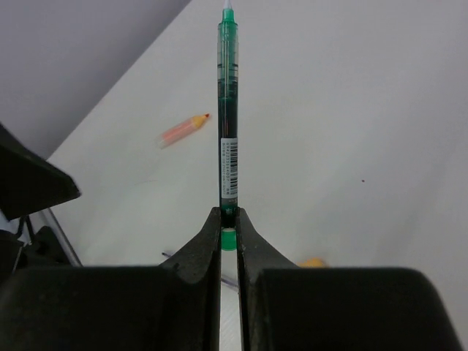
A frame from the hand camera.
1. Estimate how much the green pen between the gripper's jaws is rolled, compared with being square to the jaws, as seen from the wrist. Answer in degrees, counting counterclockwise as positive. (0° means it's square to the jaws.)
-1
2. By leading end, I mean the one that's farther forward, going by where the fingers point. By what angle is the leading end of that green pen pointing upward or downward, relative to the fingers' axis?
53° up.
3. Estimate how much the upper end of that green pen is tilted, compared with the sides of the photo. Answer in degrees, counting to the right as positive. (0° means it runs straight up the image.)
0
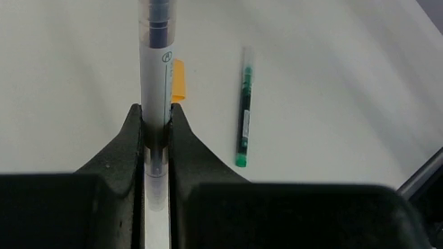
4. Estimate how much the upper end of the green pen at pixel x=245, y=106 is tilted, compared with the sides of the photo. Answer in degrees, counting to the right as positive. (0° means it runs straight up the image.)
4
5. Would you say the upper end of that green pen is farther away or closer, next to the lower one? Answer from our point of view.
Farther away.
